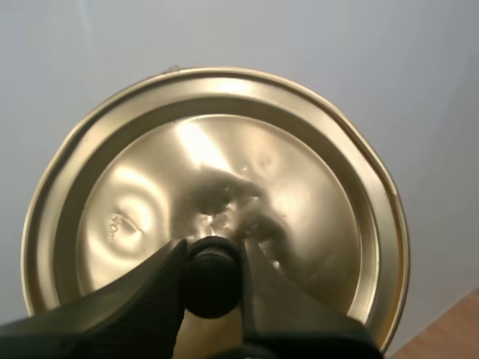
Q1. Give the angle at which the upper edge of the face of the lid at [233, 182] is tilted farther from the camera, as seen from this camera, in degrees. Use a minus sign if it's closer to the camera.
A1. -2

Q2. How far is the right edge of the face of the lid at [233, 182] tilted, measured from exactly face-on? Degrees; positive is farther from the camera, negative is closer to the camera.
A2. -4

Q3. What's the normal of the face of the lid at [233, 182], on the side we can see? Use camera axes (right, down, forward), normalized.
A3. (-0.04, 0.03, -1.00)

